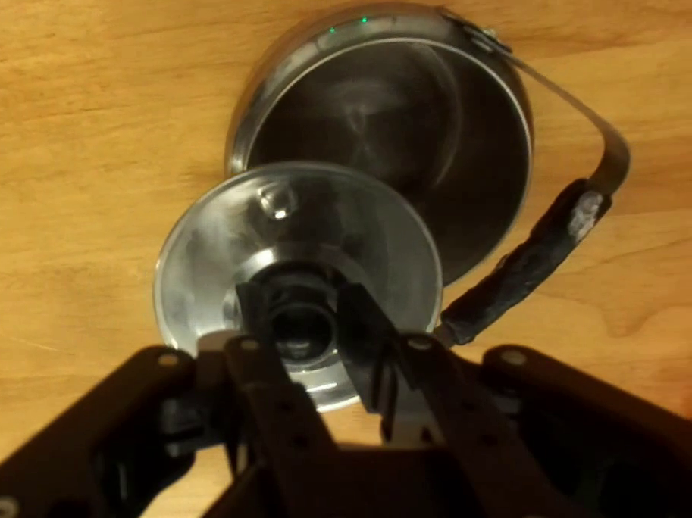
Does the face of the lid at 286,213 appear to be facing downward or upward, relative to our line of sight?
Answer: down
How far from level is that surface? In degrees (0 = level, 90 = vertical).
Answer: 9 deg
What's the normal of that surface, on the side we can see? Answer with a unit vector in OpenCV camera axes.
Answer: x=0.17, y=0.33, z=-0.93
